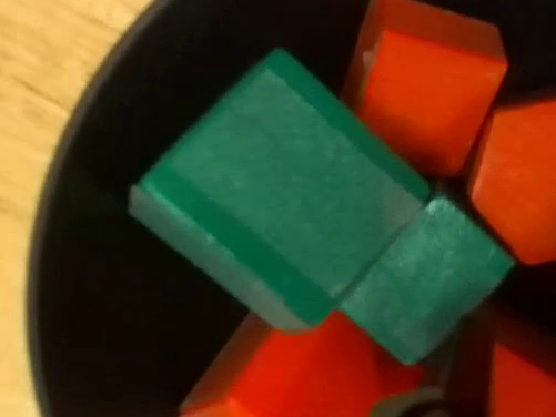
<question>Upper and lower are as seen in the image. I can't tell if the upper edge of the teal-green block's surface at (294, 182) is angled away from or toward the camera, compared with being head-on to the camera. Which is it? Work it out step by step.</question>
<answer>Normal (right, down, forward): x=0.07, y=0.29, z=-0.95
Result: toward</answer>
